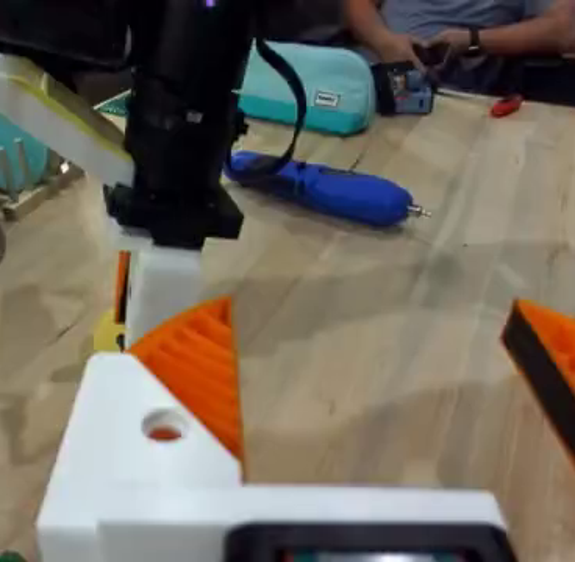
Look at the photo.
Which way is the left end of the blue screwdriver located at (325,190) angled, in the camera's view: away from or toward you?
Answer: Away from me
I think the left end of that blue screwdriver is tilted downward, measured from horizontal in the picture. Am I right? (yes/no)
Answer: No
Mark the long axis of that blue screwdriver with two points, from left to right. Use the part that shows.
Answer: (226,169) and (429,213)
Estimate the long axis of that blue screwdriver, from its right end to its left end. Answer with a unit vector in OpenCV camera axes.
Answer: x=-0.85, y=-0.27, z=0.45
